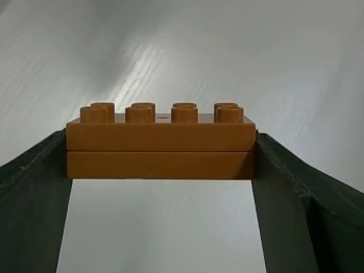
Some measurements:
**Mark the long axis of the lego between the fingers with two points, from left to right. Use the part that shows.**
(66, 133) and (255, 130)

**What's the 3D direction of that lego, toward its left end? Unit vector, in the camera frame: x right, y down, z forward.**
(-1.00, 0.02, -0.01)

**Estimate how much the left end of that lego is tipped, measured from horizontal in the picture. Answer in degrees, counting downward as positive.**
1

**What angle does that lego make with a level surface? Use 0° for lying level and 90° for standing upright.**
15 deg

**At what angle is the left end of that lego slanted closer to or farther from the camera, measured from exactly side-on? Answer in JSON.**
{"direction": "farther", "degrees": 2}

